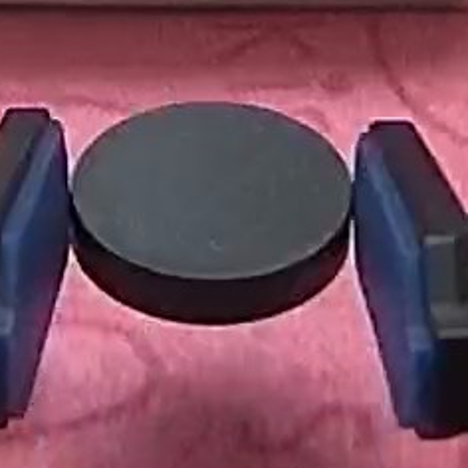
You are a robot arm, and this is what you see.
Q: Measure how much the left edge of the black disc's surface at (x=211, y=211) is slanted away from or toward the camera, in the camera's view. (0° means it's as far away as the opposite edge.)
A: away from the camera by 4 degrees
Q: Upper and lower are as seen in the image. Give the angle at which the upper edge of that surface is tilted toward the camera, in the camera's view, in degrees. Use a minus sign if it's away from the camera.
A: -44
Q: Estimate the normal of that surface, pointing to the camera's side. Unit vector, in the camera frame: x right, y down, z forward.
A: x=-0.04, y=-0.69, z=-0.72
